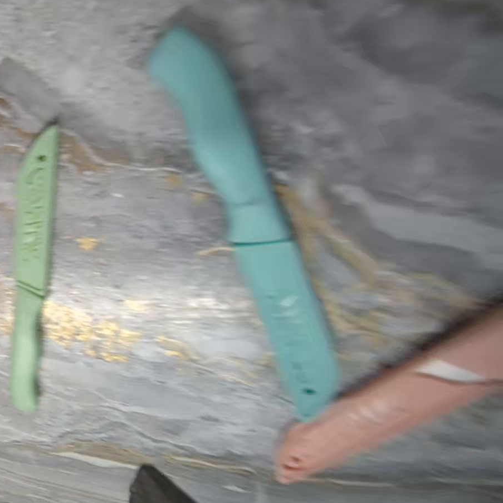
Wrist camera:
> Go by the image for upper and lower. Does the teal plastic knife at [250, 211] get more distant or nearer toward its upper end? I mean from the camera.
nearer
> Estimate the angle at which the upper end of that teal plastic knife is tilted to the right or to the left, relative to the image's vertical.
to the left by 22°
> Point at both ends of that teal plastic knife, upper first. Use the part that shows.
[177, 26] and [332, 417]
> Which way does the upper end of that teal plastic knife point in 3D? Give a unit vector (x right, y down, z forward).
x=-0.30, y=-0.87, z=-0.40
